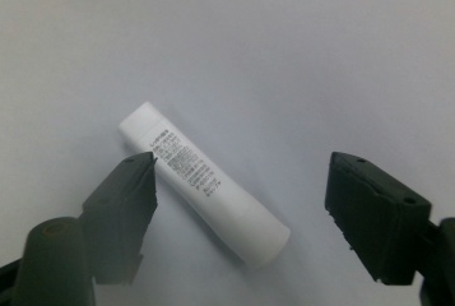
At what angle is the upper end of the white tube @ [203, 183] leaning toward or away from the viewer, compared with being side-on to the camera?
4° away from the viewer
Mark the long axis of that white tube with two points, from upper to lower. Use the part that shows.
[135, 110] and [274, 258]
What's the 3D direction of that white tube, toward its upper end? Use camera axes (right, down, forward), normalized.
x=-0.69, y=-0.72, z=0.08
